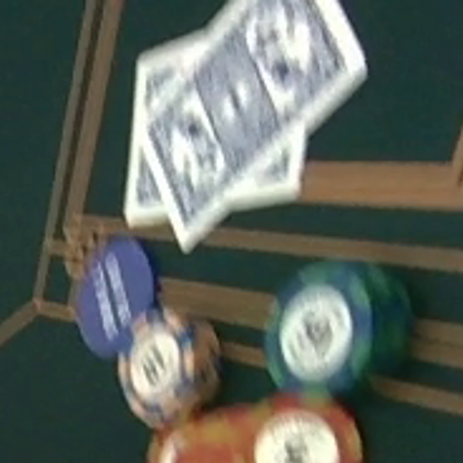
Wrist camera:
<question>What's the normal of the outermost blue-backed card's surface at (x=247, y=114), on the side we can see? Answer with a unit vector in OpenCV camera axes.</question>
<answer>x=-0.71, y=-0.12, z=-0.69</answer>
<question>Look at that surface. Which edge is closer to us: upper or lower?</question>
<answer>the lower edge</answer>
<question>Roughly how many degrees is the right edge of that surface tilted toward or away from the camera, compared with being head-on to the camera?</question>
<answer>46 degrees toward the camera</answer>
